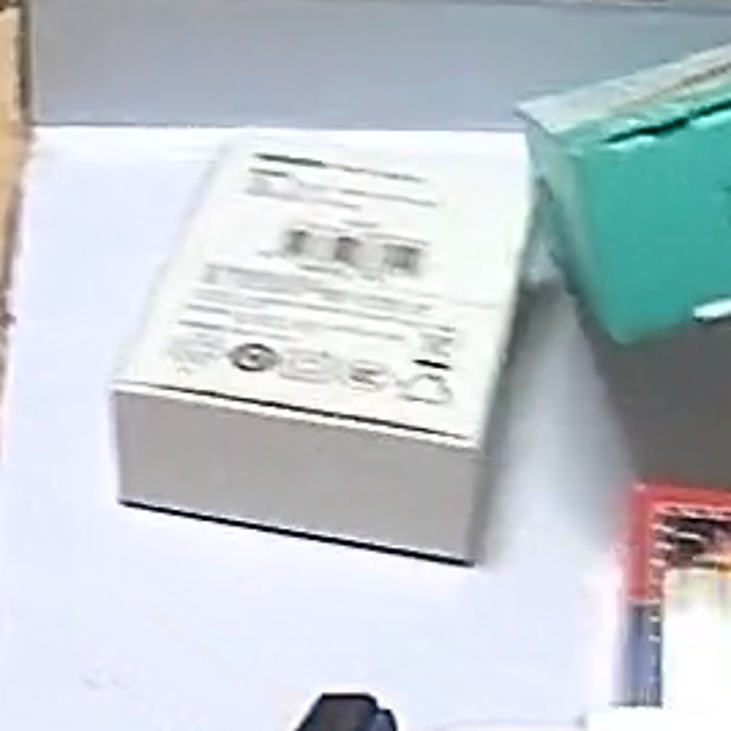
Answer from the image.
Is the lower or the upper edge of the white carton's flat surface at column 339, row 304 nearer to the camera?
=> The lower edge
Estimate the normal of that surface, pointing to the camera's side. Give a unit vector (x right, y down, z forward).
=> (0.04, -0.78, -0.63)
